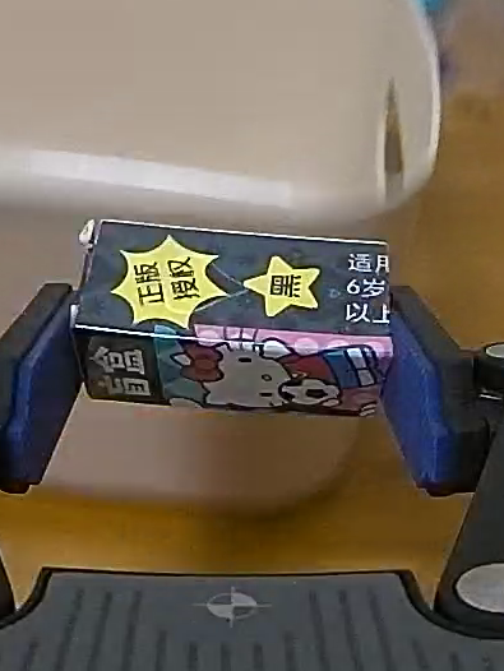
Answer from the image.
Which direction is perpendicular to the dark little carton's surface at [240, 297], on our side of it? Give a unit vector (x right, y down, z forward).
[0.01, -0.60, -0.80]
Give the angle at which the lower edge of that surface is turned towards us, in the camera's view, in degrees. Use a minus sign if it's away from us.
39
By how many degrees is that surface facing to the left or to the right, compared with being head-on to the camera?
0°
